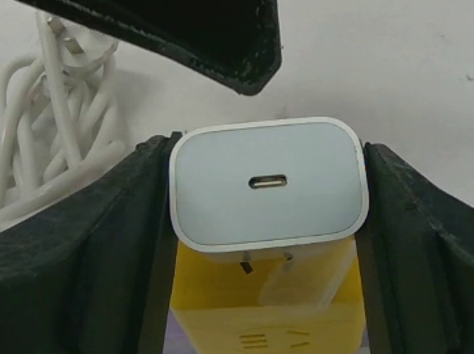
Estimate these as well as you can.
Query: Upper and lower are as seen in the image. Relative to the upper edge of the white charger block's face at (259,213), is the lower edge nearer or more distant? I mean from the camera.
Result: nearer
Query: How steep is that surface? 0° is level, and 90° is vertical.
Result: 17 degrees
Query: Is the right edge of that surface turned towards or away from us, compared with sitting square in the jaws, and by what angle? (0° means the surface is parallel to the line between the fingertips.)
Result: 1 degree away from us
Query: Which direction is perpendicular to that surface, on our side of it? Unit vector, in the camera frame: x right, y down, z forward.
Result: x=-0.06, y=-0.21, z=-0.98
